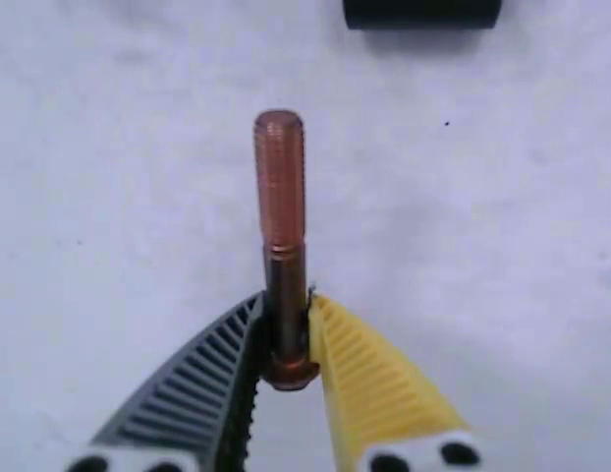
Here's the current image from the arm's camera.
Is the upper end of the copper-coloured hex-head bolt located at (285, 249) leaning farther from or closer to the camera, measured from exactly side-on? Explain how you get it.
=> Ends: upper (275, 110); lower (294, 389)
Axis, lower to upper (right, down, forward): (-0.03, -0.86, -0.52)
Result: closer
